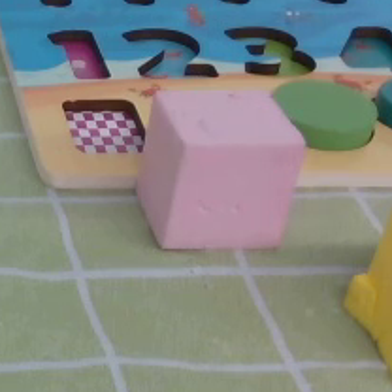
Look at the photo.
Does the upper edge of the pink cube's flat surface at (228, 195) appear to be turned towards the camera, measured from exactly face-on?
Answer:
yes
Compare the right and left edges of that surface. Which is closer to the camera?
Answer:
left
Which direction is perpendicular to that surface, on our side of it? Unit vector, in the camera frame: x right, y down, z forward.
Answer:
(0.28, 0.51, -0.81)
